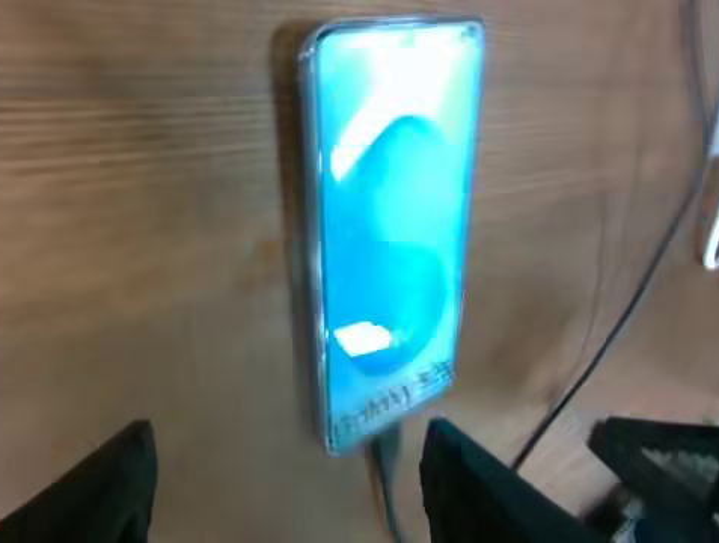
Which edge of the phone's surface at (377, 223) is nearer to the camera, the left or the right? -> left
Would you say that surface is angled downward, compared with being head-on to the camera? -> yes
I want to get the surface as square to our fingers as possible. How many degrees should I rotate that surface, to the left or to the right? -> turn it left by 36 degrees
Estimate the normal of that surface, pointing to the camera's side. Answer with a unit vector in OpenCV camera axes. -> [0.68, 0.32, -0.67]
